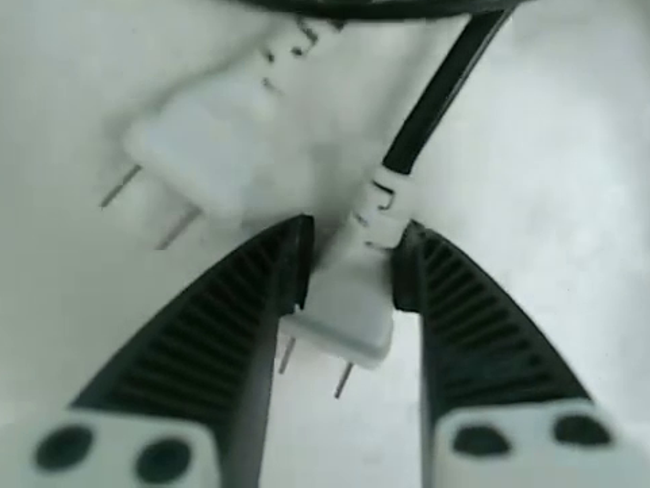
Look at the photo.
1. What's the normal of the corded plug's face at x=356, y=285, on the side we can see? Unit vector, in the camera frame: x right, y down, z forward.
(-0.05, 0.36, -0.93)
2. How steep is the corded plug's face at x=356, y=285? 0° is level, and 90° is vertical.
12°
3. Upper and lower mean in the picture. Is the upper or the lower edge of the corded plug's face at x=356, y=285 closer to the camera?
the upper edge
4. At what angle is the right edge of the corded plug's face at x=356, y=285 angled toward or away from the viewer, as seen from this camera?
0°
